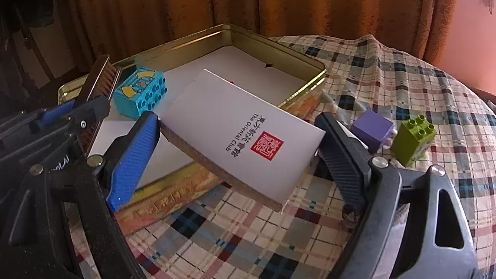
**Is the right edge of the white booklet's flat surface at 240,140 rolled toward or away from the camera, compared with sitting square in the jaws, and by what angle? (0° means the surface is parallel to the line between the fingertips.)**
7 deg toward the camera

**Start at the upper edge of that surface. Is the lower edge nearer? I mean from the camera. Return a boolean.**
True

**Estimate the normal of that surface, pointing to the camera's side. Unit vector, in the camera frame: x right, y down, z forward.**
x=-0.08, y=-0.36, z=-0.93

